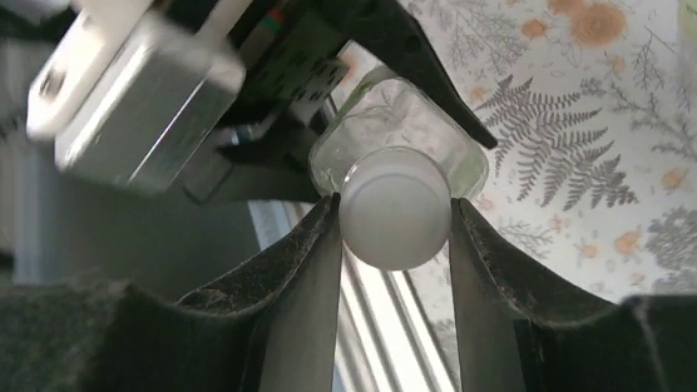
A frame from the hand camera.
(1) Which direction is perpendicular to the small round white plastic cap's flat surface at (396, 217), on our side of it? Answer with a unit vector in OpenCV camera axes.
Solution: (0.00, 0.18, -0.98)
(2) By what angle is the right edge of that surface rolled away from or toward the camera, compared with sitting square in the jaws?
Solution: 6° away
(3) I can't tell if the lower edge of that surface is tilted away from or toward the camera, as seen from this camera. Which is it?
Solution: Away
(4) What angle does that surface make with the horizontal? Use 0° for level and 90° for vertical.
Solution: 41°
